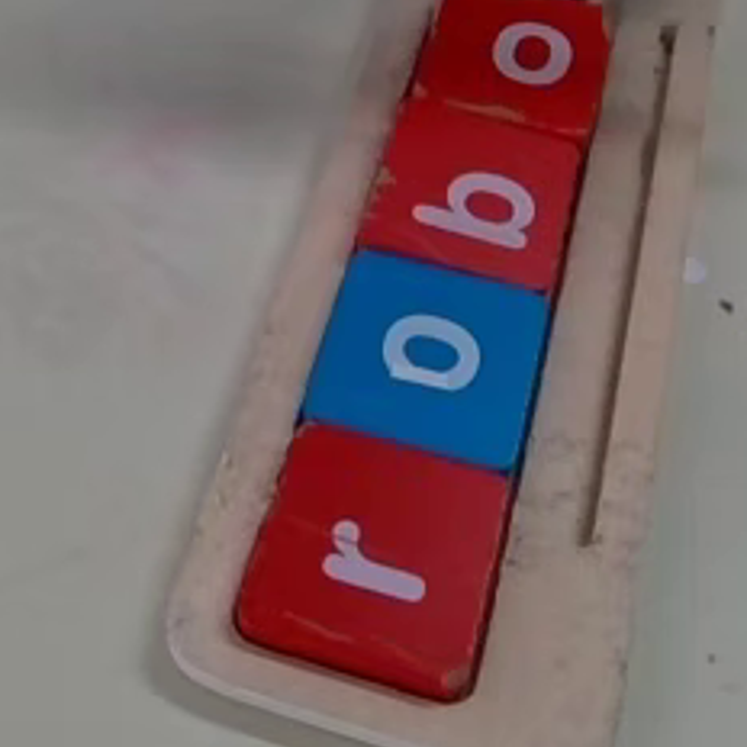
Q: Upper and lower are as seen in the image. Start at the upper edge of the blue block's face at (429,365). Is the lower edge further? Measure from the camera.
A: nope
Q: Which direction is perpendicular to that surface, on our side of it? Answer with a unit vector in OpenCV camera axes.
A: (0.10, -0.50, -0.86)
